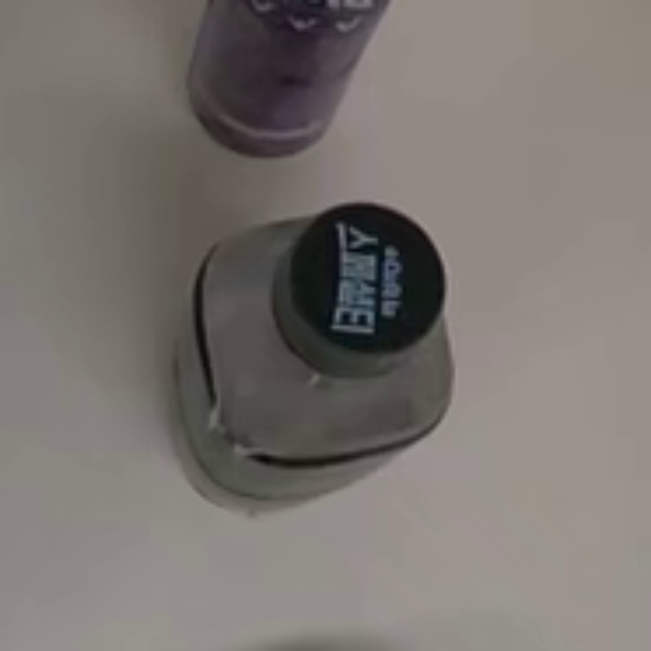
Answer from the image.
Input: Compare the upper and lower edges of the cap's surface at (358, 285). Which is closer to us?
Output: The lower edge
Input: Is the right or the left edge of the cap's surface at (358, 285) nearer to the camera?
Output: The left edge
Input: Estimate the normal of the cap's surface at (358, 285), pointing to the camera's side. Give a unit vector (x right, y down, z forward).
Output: x=0.17, y=-0.28, z=-0.95
